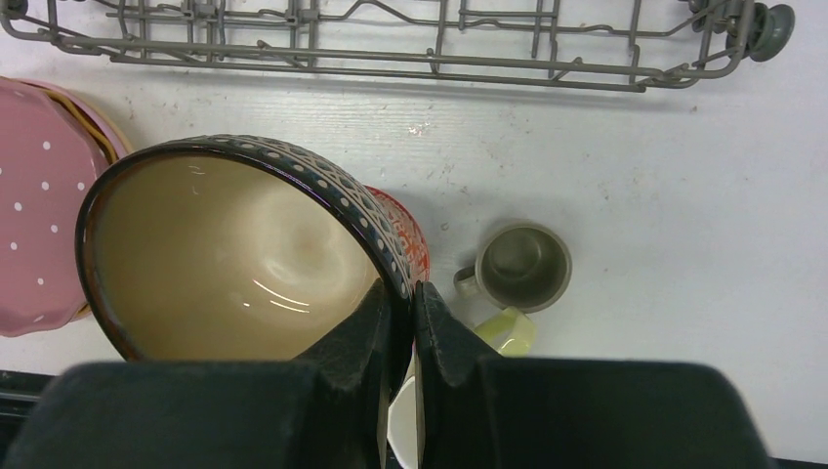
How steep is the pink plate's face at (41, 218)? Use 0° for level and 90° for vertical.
4 degrees
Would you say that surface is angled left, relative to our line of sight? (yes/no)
yes
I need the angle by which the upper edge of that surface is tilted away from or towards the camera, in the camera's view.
towards by 11 degrees
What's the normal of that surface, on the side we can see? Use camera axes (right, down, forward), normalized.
[-0.15, 0.15, -0.98]
